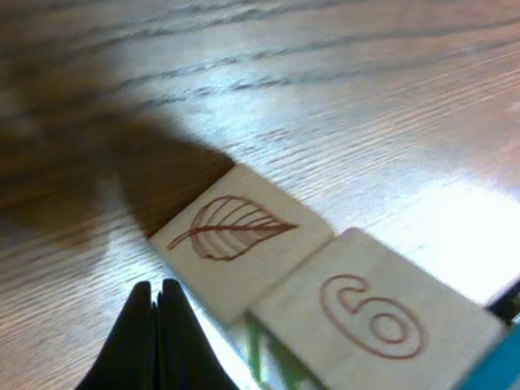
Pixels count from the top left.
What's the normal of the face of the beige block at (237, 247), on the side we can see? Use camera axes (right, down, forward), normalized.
[-0.19, -0.65, -0.74]
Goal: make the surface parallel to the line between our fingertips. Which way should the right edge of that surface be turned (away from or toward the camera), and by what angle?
turn it away from the camera by 20 degrees
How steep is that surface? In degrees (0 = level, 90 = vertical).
88 degrees
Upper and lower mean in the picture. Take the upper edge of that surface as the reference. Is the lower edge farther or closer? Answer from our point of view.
closer
